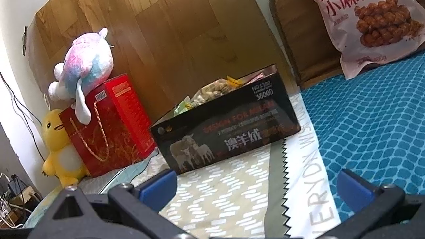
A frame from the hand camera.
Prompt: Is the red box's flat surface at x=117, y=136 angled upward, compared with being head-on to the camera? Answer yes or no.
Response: No.

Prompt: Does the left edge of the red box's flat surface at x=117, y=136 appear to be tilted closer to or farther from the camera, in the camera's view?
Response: Farther.

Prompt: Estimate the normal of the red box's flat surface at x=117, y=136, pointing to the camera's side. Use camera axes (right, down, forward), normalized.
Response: (-0.19, 0.35, -0.92)

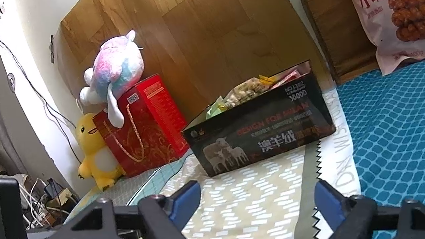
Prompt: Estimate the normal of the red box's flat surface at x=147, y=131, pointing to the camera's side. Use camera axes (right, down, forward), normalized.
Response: (-0.31, 0.39, -0.87)

